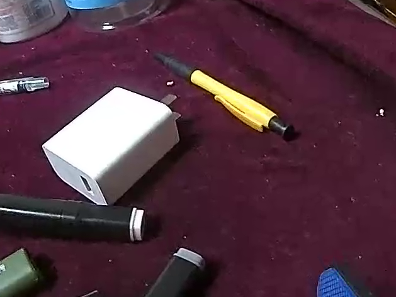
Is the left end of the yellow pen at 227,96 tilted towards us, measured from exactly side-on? nope
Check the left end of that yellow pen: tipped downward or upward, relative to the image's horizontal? up
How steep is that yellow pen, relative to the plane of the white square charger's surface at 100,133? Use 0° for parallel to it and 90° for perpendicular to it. 2 deg
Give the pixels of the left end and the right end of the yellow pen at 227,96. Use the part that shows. 158,56 and 293,139
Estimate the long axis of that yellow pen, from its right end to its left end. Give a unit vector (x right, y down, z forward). x=-0.61, y=-0.49, z=0.62
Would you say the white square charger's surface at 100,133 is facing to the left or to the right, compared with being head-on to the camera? left
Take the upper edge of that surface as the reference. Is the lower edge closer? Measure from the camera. yep
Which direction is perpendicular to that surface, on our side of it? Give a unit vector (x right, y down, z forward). x=-0.12, y=-0.69, z=-0.72
